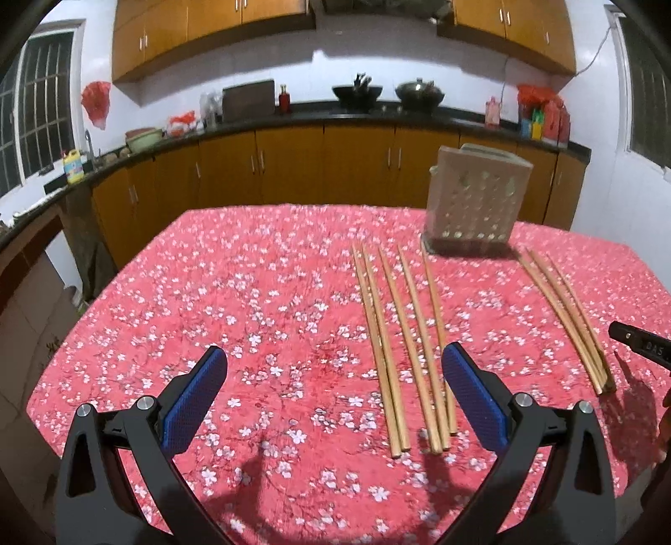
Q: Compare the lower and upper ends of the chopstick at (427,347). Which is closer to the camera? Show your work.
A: Ends: upper (399,245); lower (446,449)
Axis, lower to upper (right, down, forward): [0.03, -0.61, 0.79]
Result: Lower
